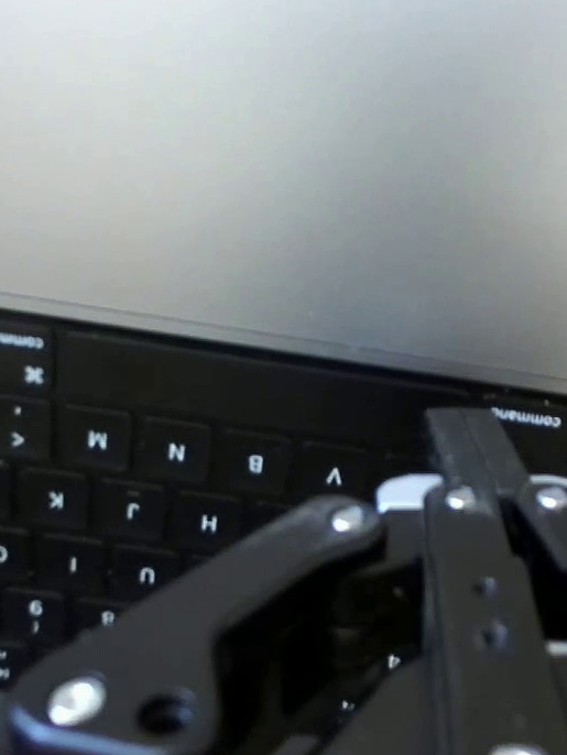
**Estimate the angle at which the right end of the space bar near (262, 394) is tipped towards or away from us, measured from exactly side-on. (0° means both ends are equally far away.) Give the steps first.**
Ends: right (464, 427); left (54, 361)
Axis, left to right (right, down, forward): [0.99, 0.16, -0.02]
Result: 3° towards us.

